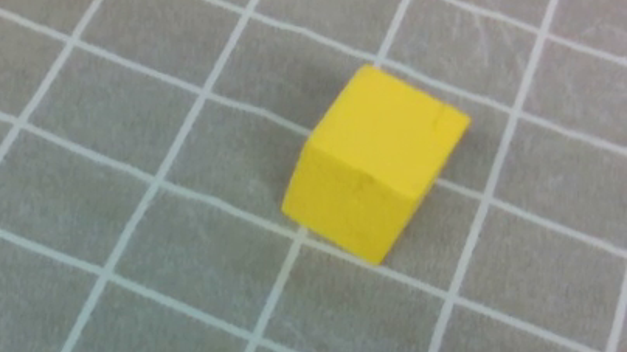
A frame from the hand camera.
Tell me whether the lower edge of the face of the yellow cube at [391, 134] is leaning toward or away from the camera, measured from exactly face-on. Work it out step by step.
Normal (right, down, forward): x=0.22, y=-0.57, z=-0.79
Result: Toward the camera
